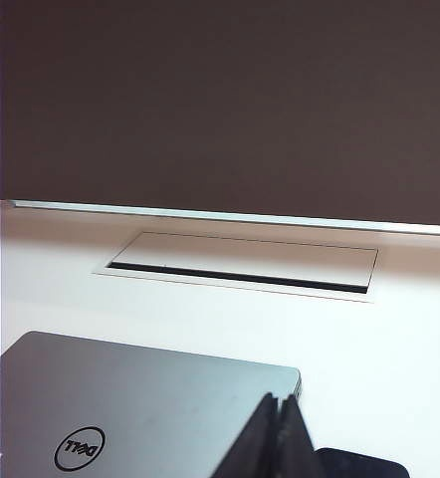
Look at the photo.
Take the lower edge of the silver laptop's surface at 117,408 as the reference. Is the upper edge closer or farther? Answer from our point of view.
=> farther
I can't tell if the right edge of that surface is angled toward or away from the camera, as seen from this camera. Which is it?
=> toward
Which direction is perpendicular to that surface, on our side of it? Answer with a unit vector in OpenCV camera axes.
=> x=-0.19, y=-0.84, z=-0.52
